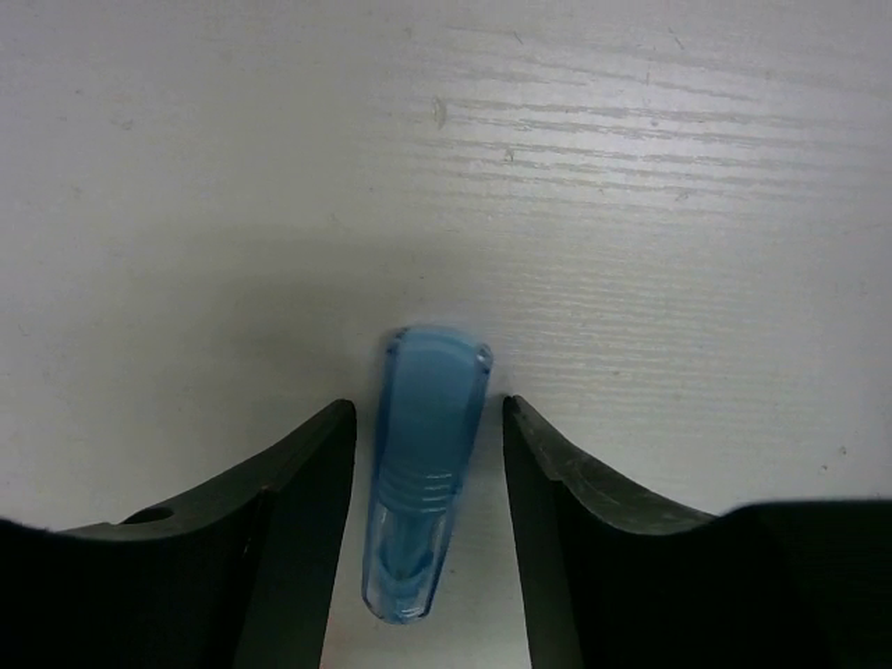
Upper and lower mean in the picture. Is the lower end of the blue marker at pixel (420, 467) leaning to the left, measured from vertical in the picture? yes
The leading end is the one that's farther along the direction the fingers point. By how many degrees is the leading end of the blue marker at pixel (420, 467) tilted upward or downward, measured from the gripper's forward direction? 50° up
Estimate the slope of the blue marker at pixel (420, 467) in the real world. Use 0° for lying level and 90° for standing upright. 0°
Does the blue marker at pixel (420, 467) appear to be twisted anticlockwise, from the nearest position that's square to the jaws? no
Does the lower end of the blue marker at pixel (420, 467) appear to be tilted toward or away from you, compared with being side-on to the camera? away
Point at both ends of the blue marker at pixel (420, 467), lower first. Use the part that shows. (392, 623) and (445, 328)
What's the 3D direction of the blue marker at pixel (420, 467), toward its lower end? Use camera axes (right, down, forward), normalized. x=-0.18, y=0.97, z=0.17
